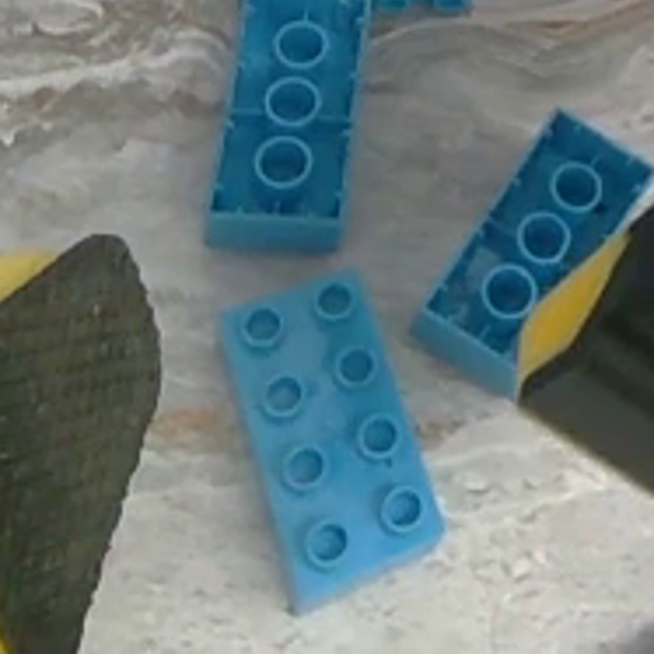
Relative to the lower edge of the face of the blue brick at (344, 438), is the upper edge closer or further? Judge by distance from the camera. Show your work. Normal (right, down, forward): [0.05, -0.32, -0.95]
Result: Further.
